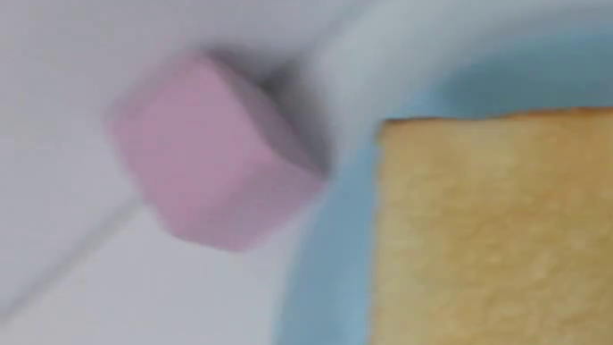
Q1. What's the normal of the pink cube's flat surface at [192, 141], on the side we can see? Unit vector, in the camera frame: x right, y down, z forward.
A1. x=-0.50, y=-0.09, z=-0.86

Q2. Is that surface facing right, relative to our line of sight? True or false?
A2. false

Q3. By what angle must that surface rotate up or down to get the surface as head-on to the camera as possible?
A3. turn it 8° down

